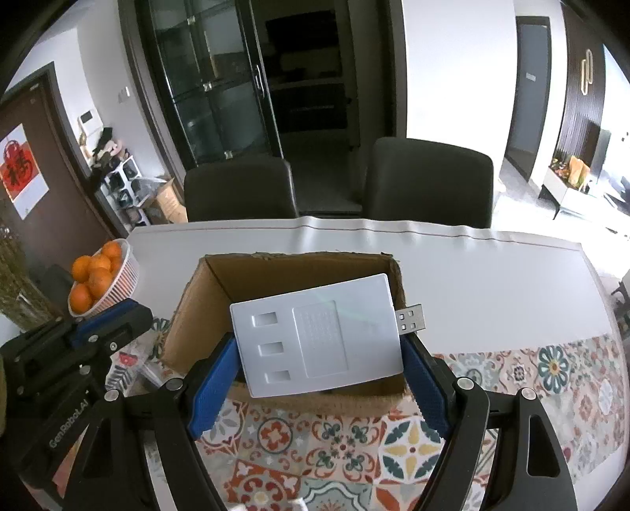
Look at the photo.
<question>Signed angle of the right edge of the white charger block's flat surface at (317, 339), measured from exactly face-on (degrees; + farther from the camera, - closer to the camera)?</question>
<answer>-4</answer>
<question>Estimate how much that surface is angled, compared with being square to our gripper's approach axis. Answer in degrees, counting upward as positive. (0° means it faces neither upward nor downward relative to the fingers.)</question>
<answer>21</answer>
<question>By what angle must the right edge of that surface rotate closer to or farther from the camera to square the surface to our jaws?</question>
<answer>turn it 4° farther from the camera</answer>
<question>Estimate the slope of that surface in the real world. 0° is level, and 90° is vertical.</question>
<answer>33°</answer>
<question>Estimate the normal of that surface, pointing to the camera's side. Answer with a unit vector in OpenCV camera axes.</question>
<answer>x=-0.08, y=-0.17, z=-0.98</answer>
